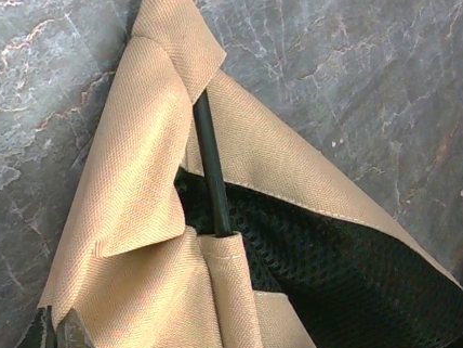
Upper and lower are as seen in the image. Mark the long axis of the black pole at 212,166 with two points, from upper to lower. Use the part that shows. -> 197,93 and 225,236
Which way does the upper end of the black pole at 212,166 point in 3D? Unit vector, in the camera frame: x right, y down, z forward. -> (-0.21, -0.97, 0.14)
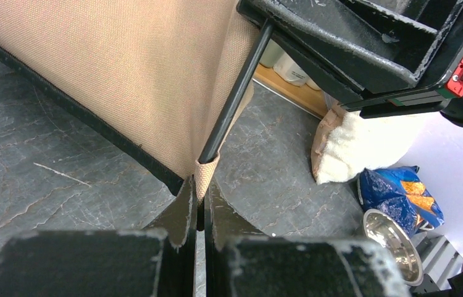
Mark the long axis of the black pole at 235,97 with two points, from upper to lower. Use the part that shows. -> 271,20 and 203,165
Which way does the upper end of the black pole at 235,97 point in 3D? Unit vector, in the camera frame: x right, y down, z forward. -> (0.42, -0.91, 0.04)
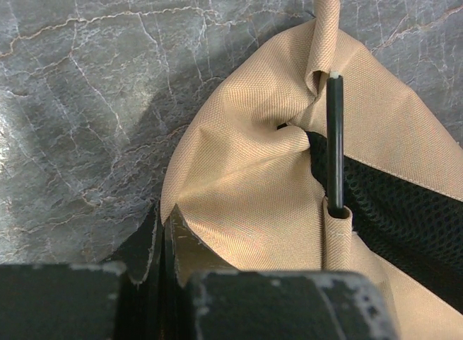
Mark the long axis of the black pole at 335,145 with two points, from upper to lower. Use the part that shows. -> 335,72 and 335,217
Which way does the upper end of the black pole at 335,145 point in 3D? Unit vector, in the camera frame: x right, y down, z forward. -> (-0.11, -0.93, -0.34)
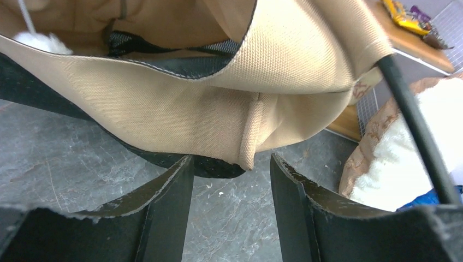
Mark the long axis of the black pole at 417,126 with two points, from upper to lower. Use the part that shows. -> 385,56 and 453,205
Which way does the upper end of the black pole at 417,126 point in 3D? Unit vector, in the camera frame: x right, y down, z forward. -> (-0.35, -0.93, 0.10)
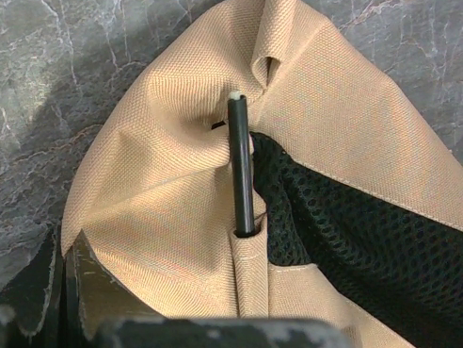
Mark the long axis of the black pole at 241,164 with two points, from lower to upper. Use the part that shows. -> 246,237 and 236,91
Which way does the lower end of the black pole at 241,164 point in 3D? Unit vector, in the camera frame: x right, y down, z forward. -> (0.07, 0.98, 0.20)
